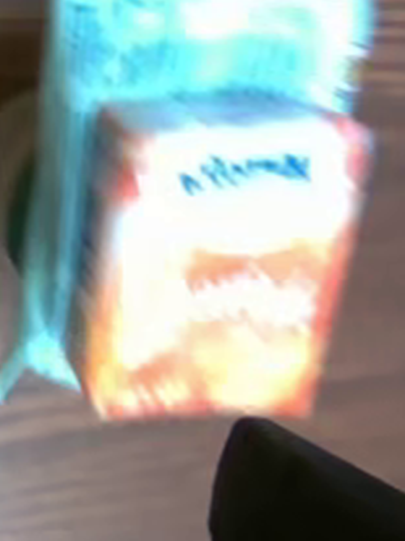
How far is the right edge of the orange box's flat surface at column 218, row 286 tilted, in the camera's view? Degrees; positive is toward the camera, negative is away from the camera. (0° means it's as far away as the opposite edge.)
-27

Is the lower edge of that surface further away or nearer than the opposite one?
further away

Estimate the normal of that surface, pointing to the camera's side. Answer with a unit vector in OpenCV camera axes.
[0.39, 0.44, -0.81]

